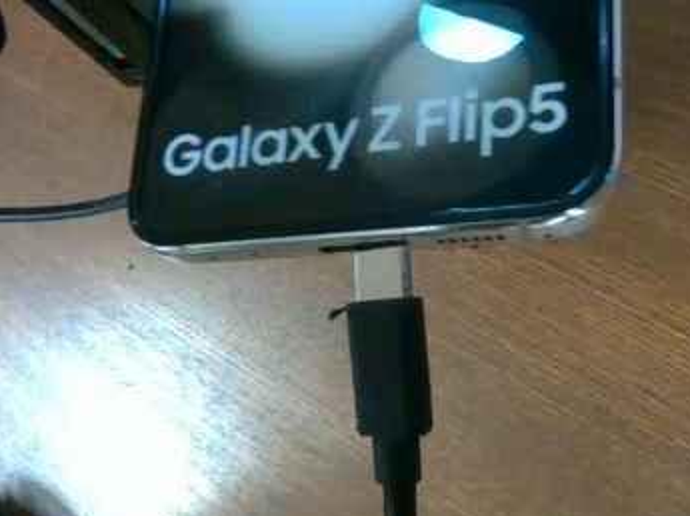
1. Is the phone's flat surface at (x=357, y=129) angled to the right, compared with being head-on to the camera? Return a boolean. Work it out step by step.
Normal (right, down, forward): [-0.38, -0.31, -0.87]
Result: false
